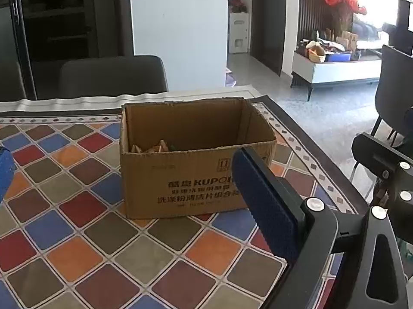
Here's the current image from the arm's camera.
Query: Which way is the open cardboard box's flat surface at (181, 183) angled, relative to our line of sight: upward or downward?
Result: downward
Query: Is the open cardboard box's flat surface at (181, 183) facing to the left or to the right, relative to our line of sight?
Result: to the right
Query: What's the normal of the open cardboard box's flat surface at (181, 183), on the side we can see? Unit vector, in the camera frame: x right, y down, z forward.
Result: x=0.21, y=0.64, z=-0.74
